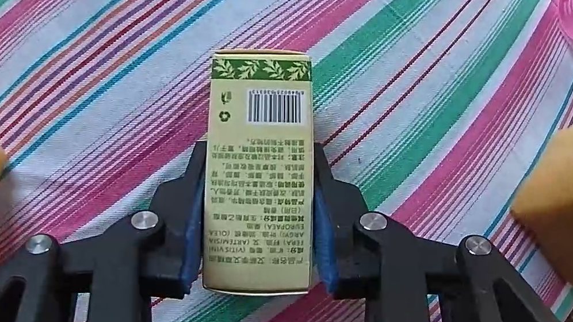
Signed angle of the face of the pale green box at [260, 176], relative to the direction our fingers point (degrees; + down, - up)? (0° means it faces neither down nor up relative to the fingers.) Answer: -37
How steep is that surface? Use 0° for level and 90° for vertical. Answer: 4°
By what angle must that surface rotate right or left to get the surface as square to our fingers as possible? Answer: turn it right by 3°
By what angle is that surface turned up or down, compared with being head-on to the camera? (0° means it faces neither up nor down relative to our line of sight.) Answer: up by 3°
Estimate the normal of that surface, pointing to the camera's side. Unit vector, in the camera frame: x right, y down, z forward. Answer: (0.04, -0.10, -0.99)
